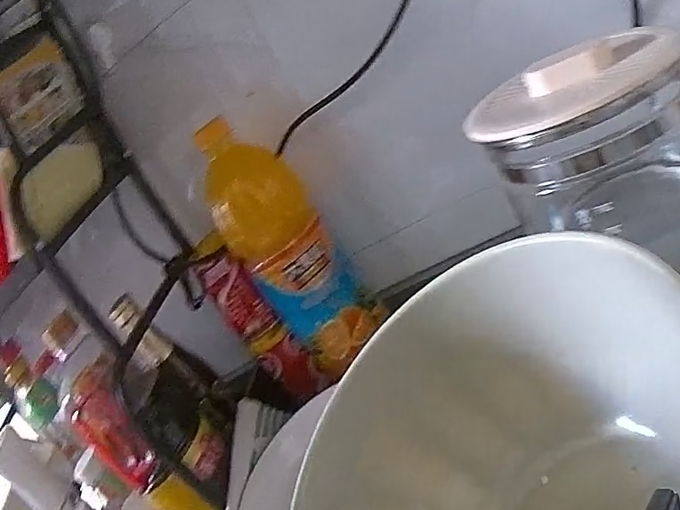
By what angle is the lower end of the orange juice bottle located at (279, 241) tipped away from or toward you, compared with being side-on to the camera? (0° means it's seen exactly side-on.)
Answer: Away from me by 9°.
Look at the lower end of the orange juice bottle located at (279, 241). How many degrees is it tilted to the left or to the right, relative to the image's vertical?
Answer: To the right by 33°.
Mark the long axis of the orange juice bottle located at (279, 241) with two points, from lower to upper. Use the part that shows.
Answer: (361, 356) and (207, 122)
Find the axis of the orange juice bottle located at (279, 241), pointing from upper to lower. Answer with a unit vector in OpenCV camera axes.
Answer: x=0.57, y=0.79, z=0.21
